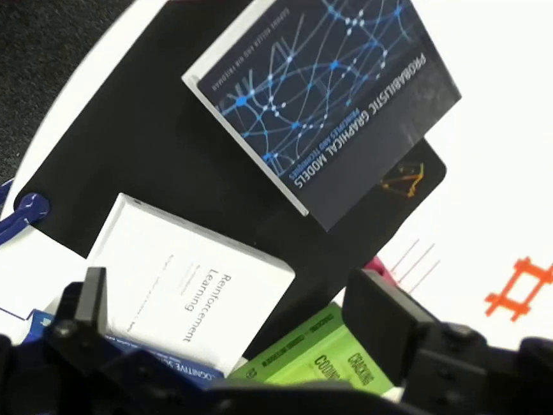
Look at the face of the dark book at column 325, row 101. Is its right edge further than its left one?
Yes.
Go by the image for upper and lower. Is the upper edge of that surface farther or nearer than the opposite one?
Nearer.
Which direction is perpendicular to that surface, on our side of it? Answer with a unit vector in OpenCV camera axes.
x=0.51, y=0.31, z=-0.81
